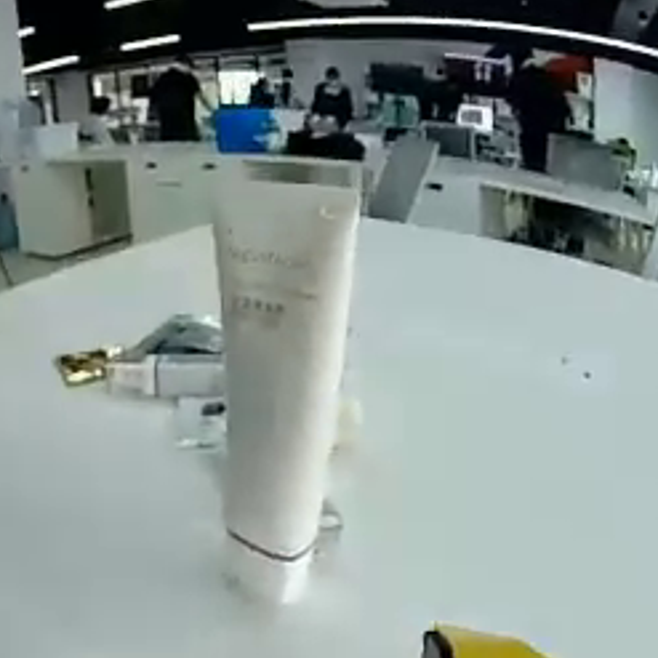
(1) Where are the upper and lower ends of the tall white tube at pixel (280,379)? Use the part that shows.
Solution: (279,155) and (260,602)
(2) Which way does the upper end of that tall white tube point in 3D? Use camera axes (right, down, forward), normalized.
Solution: x=0.06, y=-0.95, z=-0.30
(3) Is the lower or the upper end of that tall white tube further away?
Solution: Lower
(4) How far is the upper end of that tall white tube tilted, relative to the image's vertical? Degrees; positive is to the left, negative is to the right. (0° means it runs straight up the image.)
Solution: -2
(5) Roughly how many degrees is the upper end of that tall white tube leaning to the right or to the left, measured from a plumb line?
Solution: 0°
